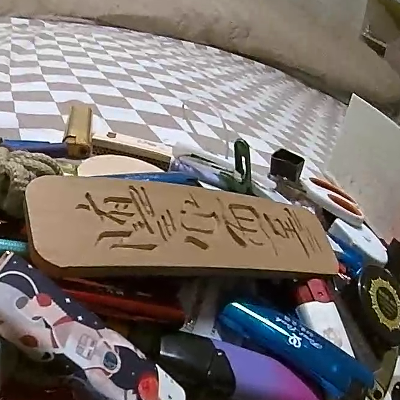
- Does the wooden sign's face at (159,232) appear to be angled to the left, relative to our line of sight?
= Nope.
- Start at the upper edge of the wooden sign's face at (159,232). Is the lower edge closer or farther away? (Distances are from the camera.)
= Closer.
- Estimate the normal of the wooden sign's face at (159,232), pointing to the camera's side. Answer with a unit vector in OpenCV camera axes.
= (0.49, -0.64, -0.59)
